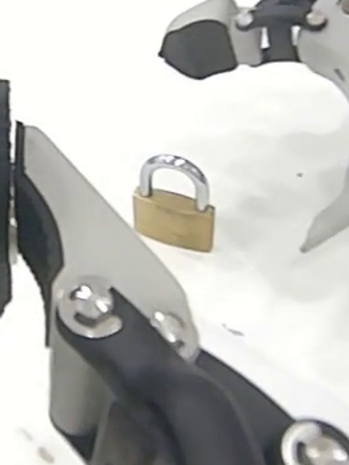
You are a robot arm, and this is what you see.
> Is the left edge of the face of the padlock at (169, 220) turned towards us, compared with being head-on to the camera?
no
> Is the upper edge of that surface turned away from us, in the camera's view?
no
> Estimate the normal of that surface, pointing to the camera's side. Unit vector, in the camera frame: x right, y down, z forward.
[-0.27, 0.69, -0.67]
